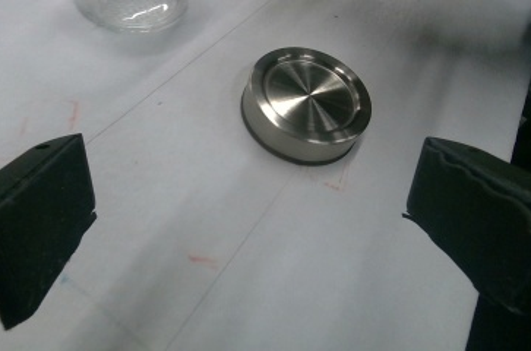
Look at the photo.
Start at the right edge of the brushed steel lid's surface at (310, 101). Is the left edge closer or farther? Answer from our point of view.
closer
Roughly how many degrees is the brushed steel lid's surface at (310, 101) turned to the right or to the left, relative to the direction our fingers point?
to the right by 12°
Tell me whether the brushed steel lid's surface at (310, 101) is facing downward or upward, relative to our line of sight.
upward
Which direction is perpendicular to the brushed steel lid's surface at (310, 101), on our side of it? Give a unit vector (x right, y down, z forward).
[0.25, -0.45, -0.86]
